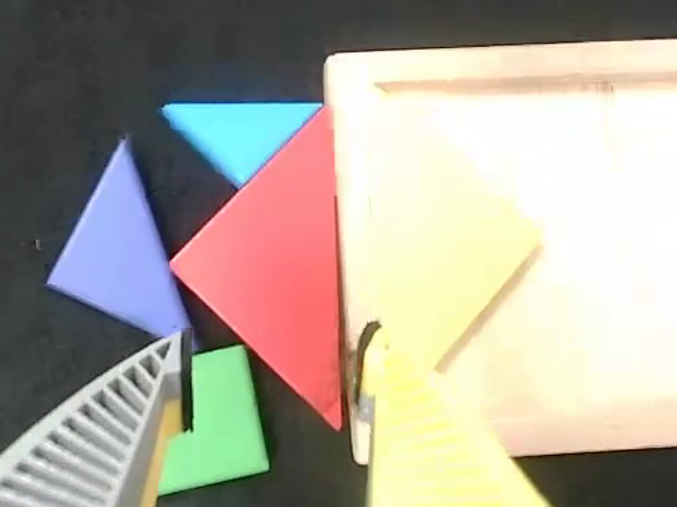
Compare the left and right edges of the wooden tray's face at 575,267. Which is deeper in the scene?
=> Right.
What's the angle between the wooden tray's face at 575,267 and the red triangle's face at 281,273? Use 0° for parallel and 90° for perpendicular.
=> 1°.
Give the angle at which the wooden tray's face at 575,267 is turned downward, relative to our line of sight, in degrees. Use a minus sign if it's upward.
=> -5
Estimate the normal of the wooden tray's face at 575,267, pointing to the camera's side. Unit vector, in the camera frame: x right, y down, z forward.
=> [0.21, -0.10, -0.97]
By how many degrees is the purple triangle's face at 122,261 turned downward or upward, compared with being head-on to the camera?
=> Up by 6°.
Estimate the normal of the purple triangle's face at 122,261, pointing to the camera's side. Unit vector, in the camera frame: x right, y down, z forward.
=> [0.20, -0.12, -0.97]
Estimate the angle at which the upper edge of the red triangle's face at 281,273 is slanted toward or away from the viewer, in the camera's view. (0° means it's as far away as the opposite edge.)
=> Away by 5°.
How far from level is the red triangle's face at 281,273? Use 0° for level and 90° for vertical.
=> 2°.
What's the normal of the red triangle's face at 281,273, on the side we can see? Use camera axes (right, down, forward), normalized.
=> [0.20, -0.12, -0.97]
